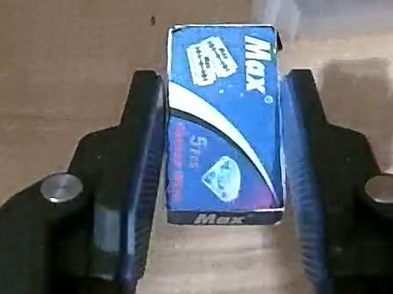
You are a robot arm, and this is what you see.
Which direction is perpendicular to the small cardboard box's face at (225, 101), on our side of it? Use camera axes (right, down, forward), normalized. [-0.04, -0.28, -0.96]
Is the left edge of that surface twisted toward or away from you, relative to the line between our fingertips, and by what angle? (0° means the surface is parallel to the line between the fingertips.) away from me by 1 degree
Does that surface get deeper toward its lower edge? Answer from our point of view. no
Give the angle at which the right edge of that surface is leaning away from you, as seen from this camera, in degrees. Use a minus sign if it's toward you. 0
